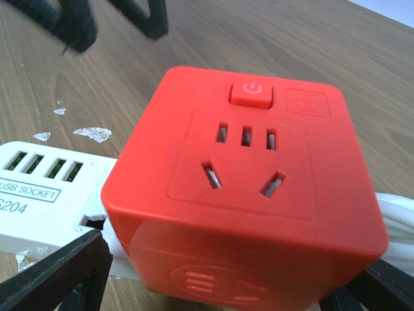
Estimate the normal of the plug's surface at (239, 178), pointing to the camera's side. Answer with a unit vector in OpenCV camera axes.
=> x=0.03, y=-0.63, z=-0.77
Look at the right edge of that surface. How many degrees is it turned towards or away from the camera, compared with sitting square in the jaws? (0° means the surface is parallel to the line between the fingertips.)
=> 3 degrees away
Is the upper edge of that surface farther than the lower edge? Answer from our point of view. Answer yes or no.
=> Yes
